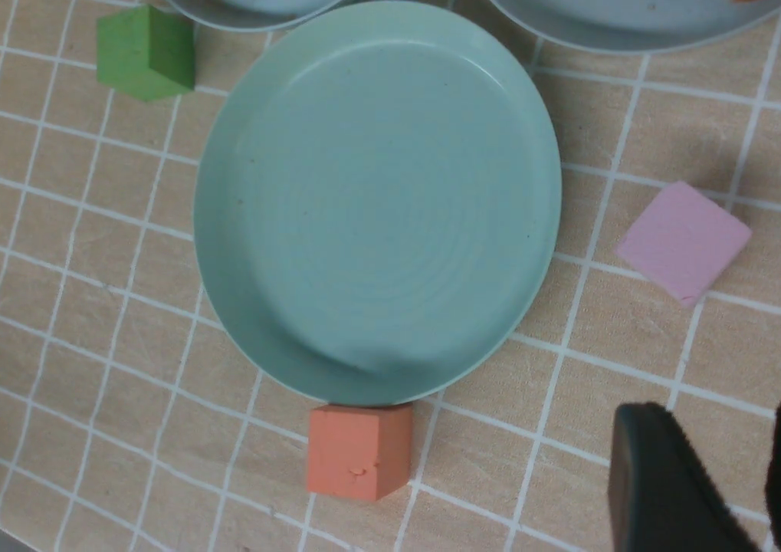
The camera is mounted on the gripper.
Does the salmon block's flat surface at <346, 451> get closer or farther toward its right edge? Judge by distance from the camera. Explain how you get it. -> Normal (right, down, forward): x=-0.41, y=-0.03, z=-0.91
Result: closer
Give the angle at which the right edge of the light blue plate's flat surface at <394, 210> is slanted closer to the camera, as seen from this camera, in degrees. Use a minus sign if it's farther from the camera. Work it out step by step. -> Normal (right, down, forward): x=-0.42, y=-0.07, z=-0.91
Result: 25
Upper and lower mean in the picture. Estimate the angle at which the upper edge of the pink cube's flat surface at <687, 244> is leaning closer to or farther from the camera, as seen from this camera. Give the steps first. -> Normal (right, down, forward): x=-0.43, y=-0.08, z=-0.90
Result: farther from the camera by 7°
